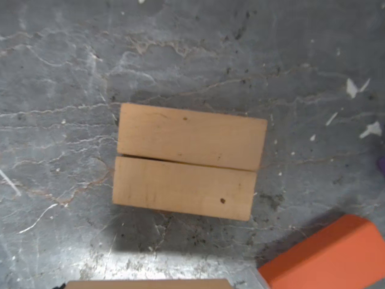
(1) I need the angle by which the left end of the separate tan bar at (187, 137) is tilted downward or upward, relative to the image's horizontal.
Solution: Up by 7 degrees.
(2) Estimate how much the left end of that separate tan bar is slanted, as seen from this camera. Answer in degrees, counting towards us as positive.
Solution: 6
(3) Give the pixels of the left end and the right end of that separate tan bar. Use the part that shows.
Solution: (118, 129) and (263, 147)
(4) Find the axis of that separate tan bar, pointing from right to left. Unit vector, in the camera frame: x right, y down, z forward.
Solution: [-0.98, -0.13, -0.13]
